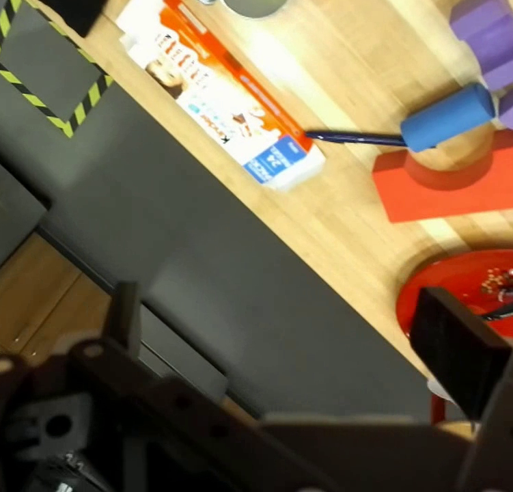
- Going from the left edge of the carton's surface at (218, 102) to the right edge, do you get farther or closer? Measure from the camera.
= closer
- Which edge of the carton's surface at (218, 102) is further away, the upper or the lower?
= lower
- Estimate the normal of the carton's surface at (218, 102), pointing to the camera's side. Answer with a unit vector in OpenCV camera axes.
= (-0.27, 0.65, -0.71)
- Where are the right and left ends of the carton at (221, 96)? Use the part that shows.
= (308, 182) and (127, 3)
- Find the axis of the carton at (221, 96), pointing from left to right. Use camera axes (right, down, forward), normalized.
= (0.69, 0.64, 0.32)
